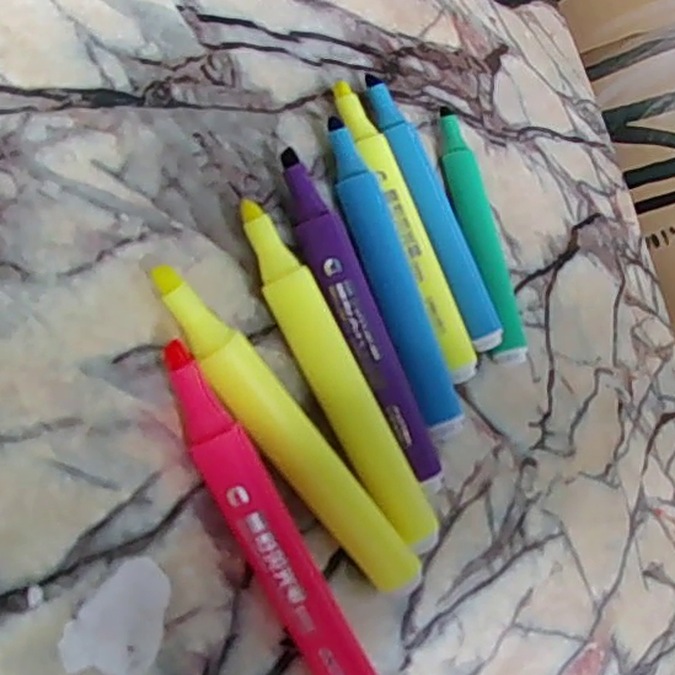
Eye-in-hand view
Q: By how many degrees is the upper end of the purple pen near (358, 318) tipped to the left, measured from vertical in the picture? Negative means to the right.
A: 24
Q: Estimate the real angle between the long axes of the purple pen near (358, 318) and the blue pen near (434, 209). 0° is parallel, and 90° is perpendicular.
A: 3 degrees
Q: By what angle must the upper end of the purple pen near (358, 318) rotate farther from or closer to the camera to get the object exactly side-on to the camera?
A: turn it closer to the camera by 1 degree
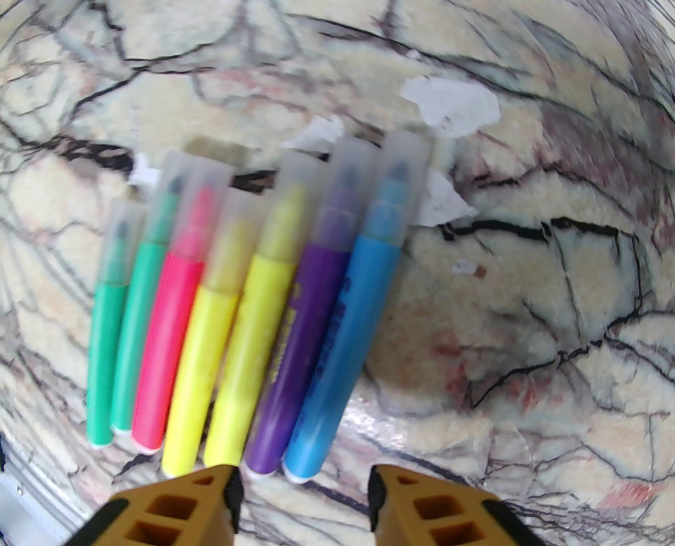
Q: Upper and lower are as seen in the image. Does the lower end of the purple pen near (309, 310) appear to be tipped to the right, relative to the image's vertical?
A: no
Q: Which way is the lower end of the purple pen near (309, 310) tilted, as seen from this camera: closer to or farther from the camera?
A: farther
